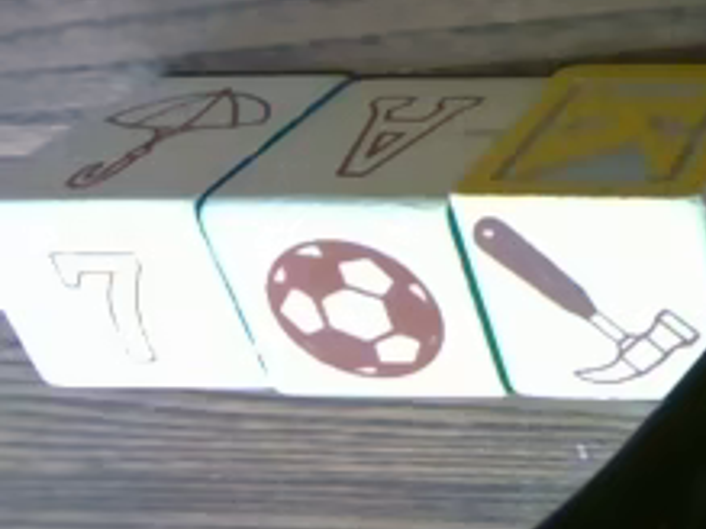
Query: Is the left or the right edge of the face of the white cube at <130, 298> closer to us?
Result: right
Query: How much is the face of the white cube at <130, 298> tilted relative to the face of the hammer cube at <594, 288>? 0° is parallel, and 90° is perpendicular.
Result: 1°
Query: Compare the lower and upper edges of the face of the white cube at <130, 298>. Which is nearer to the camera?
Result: upper
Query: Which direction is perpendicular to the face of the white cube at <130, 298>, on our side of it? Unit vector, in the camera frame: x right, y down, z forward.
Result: (-0.49, 0.60, -0.63)
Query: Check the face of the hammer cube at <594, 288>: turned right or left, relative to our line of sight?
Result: left
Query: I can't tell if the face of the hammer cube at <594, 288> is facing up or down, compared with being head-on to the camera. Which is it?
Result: down
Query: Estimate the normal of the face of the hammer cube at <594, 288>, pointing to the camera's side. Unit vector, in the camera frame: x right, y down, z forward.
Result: (-0.49, 0.59, -0.64)
